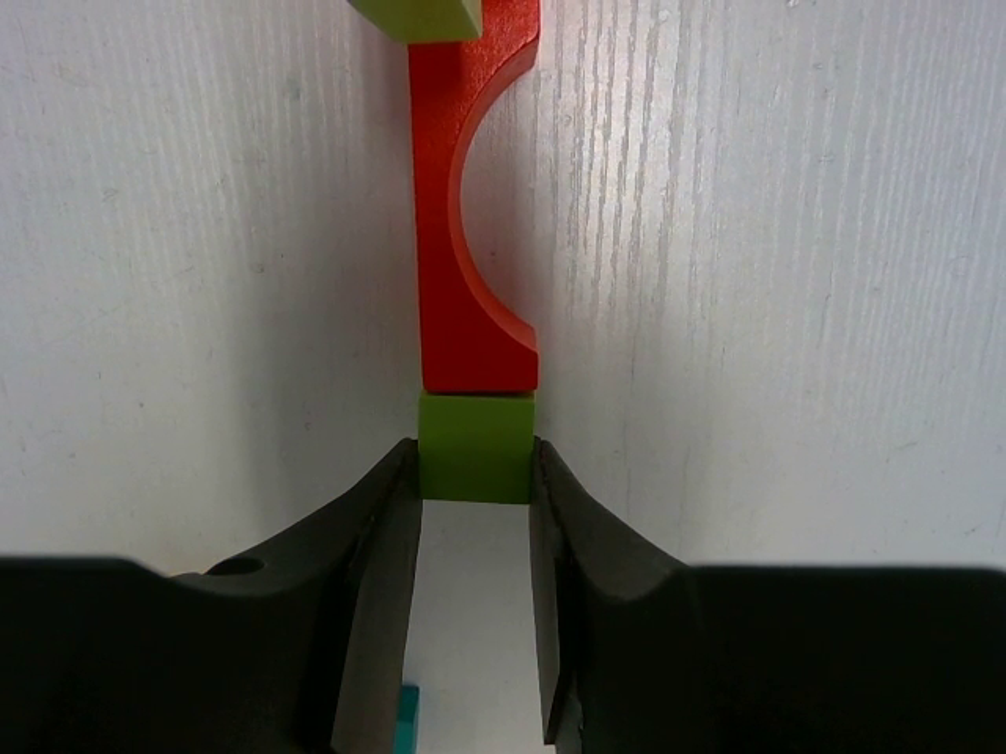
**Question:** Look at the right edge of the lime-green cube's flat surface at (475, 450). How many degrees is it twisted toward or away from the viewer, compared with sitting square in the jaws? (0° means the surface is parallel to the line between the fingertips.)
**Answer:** 0°.

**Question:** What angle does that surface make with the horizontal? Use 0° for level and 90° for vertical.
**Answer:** 3°.

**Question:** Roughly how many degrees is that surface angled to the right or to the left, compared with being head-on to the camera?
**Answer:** 3° left.

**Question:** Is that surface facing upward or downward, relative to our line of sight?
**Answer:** Down.

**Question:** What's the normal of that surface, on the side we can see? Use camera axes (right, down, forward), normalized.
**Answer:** x=0.00, y=0.24, z=-0.97

